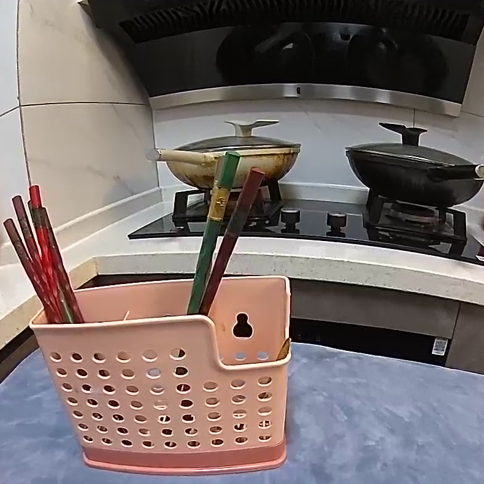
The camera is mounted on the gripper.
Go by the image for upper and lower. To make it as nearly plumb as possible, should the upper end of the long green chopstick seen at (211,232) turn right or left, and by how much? turn it left by 16 degrees
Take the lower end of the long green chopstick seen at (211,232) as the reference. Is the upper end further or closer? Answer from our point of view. closer
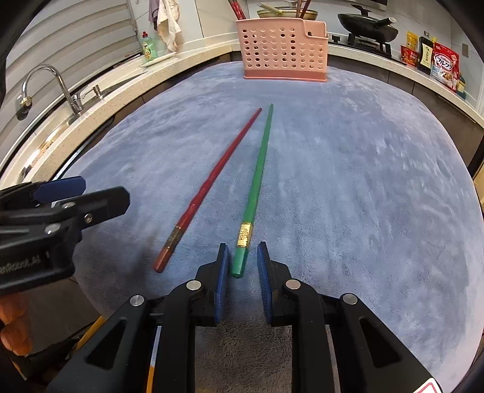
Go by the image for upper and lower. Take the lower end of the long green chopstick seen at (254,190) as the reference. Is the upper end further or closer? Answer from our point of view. further
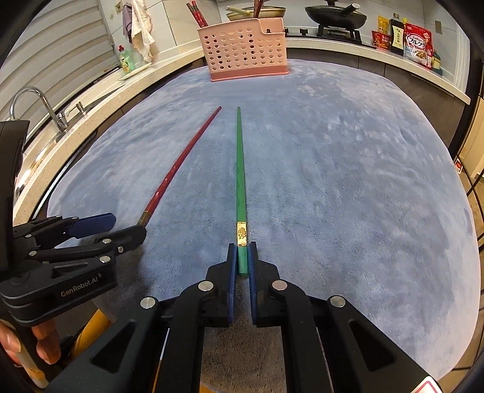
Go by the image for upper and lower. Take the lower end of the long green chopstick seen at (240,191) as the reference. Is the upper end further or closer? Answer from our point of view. further
